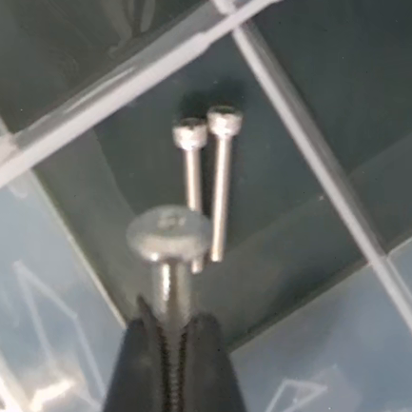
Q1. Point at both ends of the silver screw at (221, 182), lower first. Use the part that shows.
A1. (217, 262) and (226, 106)

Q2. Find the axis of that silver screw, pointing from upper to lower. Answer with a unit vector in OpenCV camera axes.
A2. x=-0.07, y=0.92, z=0.39

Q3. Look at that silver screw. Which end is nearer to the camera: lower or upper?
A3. upper

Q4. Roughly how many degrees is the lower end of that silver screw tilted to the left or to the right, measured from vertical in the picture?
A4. left by 3°

